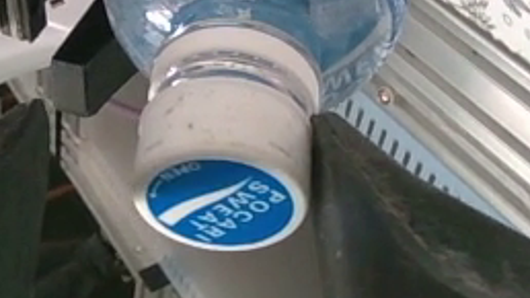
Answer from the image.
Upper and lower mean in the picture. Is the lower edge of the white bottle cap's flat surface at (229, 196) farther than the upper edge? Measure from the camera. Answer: yes
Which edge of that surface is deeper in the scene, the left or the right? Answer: the left edge
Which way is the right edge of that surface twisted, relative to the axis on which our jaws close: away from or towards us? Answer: towards us
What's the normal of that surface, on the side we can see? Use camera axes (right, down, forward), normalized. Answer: x=-0.09, y=0.71, z=-0.69
